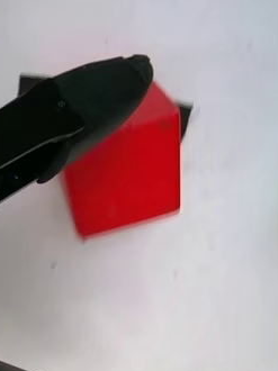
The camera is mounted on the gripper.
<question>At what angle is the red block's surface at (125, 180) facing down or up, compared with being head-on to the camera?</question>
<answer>down by 33 degrees</answer>
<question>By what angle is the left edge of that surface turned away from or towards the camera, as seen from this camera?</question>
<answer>towards by 22 degrees</answer>
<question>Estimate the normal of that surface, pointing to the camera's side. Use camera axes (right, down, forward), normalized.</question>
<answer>x=0.34, y=0.53, z=-0.78</answer>
